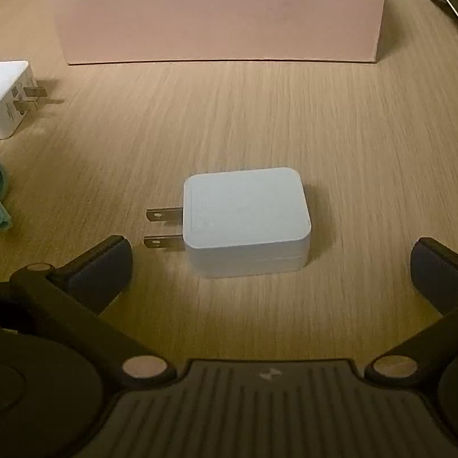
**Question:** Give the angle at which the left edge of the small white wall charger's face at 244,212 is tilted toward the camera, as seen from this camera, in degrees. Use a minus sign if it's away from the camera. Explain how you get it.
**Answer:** Normal (right, down, forward): x=-0.07, y=-0.58, z=-0.81
Result: -3

